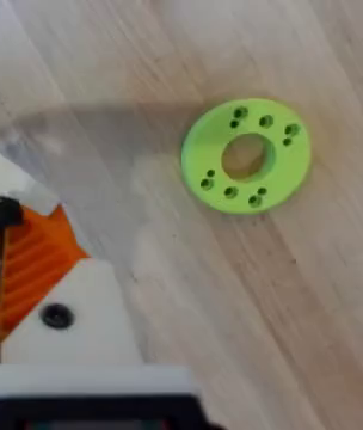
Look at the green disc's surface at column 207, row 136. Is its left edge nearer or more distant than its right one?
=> Nearer.
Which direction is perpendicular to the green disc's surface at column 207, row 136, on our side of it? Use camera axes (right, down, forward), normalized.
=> [0.20, 0.15, -0.97]
